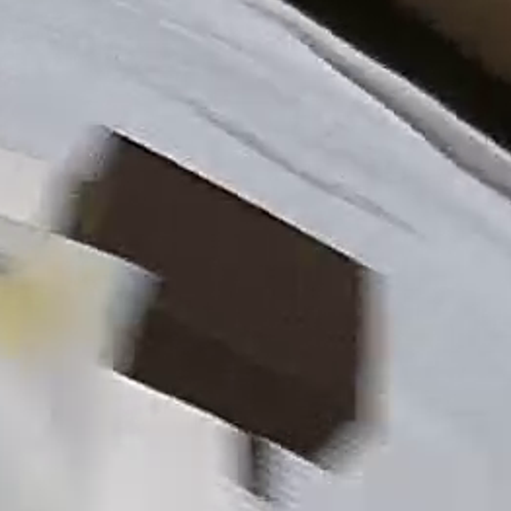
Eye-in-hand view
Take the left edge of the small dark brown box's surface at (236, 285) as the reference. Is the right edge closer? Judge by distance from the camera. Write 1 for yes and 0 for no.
0
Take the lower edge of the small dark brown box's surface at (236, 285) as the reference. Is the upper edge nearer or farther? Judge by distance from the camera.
farther
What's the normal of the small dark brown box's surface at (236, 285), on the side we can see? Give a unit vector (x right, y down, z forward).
[0.53, -0.62, -0.57]
